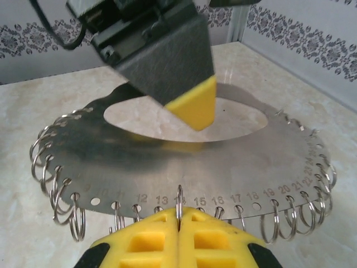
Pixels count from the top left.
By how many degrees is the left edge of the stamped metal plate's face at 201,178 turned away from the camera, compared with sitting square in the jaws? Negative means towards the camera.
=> -5
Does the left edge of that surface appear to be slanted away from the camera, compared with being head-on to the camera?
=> No
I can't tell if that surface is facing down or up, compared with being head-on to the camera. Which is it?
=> Up
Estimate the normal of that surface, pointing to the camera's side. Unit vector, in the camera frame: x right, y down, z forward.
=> (0.09, -0.73, -0.68)
